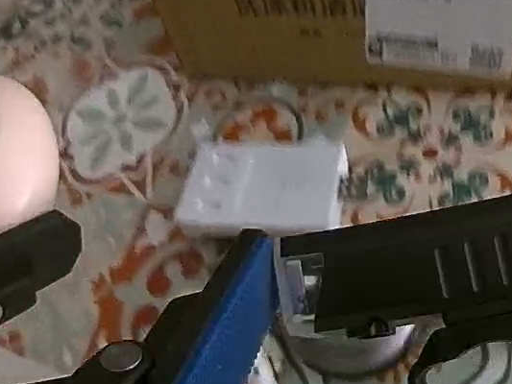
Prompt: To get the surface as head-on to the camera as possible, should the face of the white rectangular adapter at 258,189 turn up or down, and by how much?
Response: Turn it 38 deg down

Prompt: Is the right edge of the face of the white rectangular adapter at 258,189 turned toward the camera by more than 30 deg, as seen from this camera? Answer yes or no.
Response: No

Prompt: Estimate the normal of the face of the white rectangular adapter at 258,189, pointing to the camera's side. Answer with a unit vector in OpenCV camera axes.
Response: (-0.28, -0.59, -0.76)

